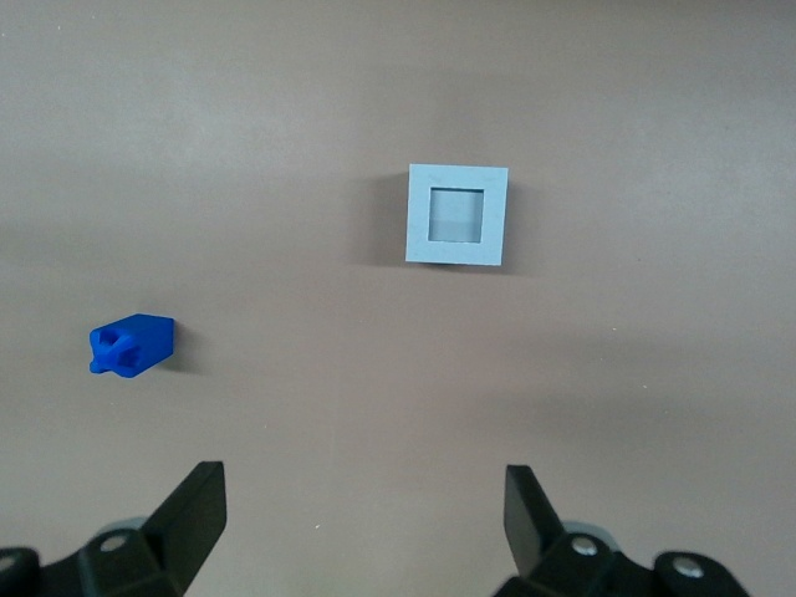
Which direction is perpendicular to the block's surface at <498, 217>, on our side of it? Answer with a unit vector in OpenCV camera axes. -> [-0.04, 0.21, -0.98]
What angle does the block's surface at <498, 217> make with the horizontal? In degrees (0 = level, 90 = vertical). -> 2°.
